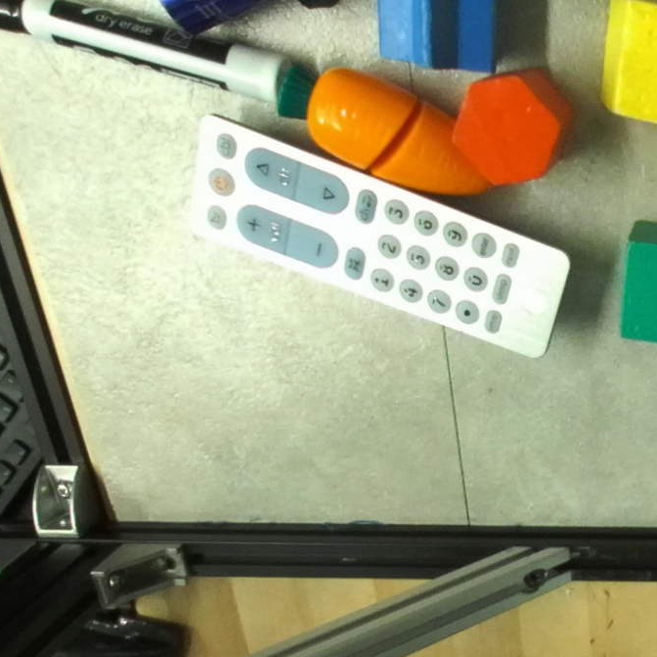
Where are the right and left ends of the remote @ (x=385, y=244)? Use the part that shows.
(x=558, y=312) and (x=187, y=166)
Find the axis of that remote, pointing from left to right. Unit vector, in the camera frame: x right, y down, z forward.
x=0.90, y=0.34, z=-0.27
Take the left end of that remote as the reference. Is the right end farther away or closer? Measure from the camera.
closer
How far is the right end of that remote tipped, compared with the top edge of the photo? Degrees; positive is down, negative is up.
22
